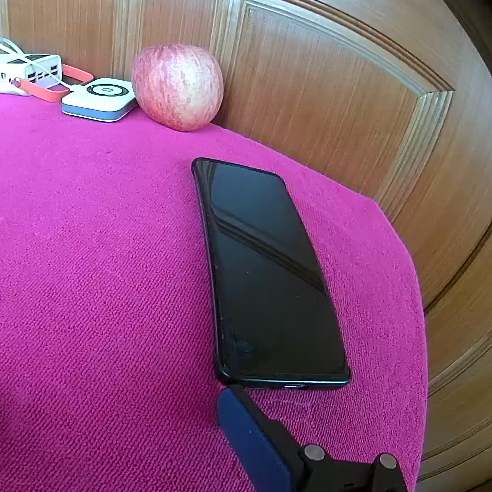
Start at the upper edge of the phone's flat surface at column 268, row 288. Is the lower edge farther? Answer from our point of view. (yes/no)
No.
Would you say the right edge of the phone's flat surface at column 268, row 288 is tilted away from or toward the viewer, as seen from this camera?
Away from the viewer.
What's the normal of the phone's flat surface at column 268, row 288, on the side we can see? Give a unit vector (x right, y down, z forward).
x=0.37, y=-0.68, z=-0.64
